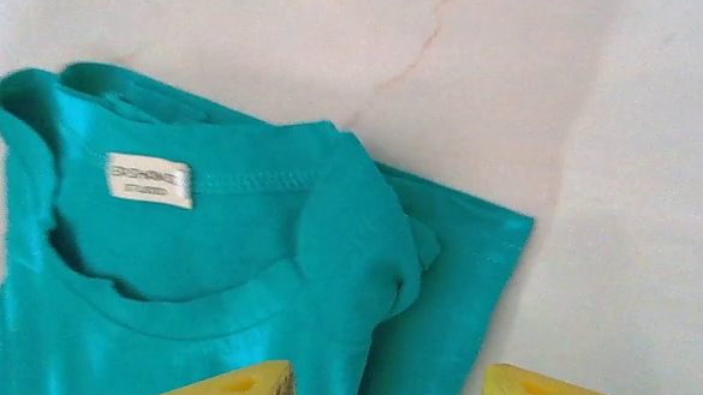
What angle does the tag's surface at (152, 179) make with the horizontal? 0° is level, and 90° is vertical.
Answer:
16 deg
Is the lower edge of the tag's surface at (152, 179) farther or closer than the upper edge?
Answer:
Farther
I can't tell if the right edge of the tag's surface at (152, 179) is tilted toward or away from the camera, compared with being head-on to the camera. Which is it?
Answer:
Toward
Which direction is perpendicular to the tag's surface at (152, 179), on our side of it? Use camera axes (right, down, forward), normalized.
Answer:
x=-0.44, y=0.17, z=-0.88
